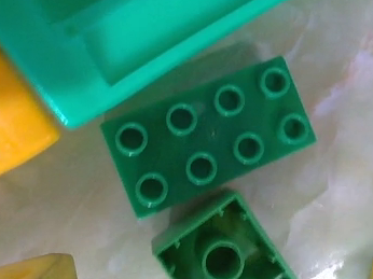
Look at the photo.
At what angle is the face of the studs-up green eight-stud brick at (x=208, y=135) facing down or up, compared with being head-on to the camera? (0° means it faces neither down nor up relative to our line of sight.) Up by 2 degrees
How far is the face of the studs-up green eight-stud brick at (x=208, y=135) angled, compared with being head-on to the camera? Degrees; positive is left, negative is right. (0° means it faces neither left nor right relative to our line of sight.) -10
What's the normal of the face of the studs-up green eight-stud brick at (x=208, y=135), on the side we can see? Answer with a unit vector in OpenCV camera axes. x=0.11, y=-0.03, z=-0.99
